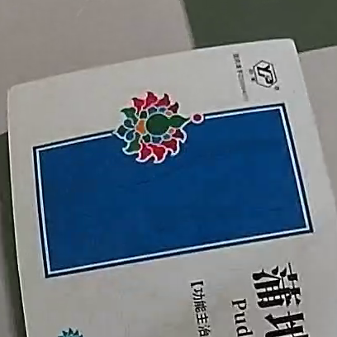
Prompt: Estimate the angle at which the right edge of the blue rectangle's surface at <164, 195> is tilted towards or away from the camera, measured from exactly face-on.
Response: towards the camera by 7°

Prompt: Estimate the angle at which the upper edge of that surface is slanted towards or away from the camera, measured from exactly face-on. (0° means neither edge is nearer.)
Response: away from the camera by 19°

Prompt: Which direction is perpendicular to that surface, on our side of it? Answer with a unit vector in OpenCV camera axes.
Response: x=-0.10, y=-0.38, z=-0.92

